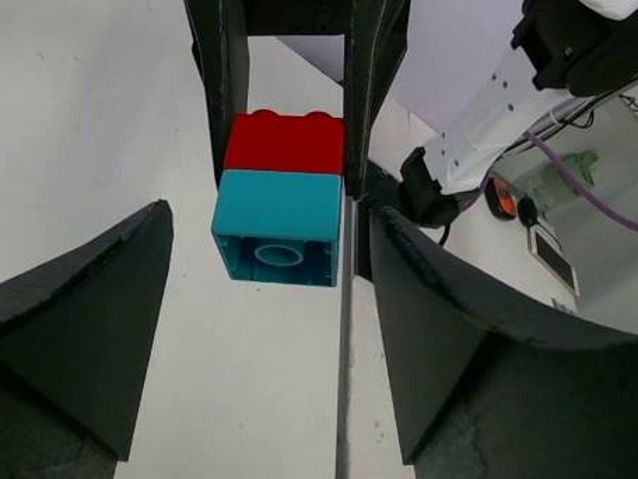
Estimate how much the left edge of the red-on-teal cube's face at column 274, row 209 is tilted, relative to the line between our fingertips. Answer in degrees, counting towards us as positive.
-2
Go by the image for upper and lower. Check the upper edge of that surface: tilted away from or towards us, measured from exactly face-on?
away
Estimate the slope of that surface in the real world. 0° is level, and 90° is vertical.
41°
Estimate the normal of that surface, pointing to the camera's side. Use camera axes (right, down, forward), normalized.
x=0.02, y=-0.48, z=-0.88
